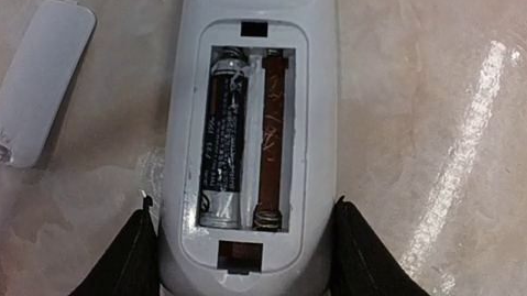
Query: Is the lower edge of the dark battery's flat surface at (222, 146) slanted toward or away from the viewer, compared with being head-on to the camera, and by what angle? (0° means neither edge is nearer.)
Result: 7 deg toward the viewer
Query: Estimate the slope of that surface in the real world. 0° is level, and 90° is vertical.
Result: 5 deg
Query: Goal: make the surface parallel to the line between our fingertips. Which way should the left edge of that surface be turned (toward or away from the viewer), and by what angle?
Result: turn it 2 deg toward the viewer
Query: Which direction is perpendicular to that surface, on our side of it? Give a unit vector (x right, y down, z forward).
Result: [0.01, -0.11, -0.99]
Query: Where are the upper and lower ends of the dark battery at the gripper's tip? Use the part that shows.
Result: (229, 48) and (217, 227)
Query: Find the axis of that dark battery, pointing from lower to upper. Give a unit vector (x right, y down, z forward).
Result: [0.04, -0.99, 0.11]
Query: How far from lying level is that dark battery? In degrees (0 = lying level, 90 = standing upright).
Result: 4 deg
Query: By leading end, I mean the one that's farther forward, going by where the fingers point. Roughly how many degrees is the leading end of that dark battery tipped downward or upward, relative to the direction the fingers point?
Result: 41 deg upward
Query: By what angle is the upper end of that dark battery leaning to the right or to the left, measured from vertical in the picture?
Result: 4 deg to the right
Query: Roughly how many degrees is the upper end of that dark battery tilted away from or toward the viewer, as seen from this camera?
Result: 8 deg away from the viewer
